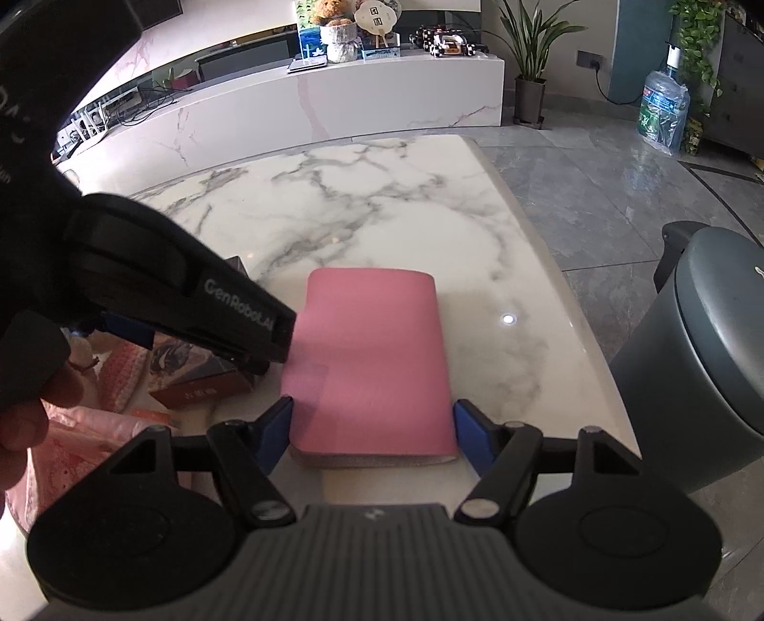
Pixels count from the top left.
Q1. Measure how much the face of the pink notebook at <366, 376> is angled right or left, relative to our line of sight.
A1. 2 degrees left

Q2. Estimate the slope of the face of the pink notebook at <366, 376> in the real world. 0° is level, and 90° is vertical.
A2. 4 degrees

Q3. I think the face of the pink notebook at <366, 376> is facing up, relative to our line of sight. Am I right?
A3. yes

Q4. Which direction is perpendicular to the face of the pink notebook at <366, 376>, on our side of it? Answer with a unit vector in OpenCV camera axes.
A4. (0.00, -0.62, -0.79)

